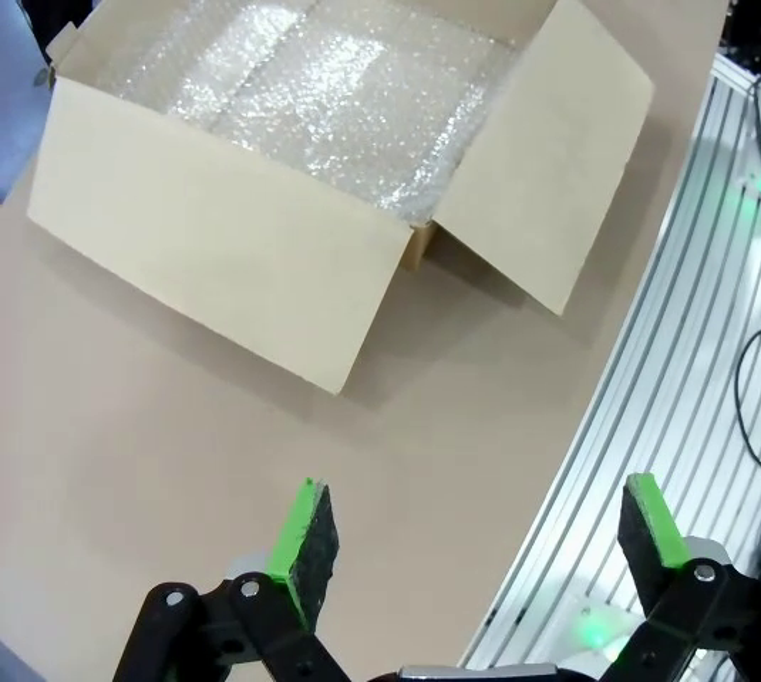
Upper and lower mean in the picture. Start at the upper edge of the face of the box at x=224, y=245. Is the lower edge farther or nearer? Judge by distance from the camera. Farther.
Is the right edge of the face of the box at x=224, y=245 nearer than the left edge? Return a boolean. True
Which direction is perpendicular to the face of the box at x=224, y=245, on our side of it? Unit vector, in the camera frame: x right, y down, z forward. (-0.24, 0.31, -0.92)
